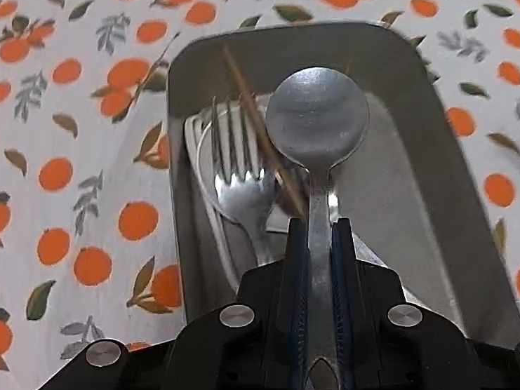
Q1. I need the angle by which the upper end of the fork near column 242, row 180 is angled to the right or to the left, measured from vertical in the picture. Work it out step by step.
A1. Ends: upper column 224, row 96; lower column 263, row 264
Result: left by 13 degrees

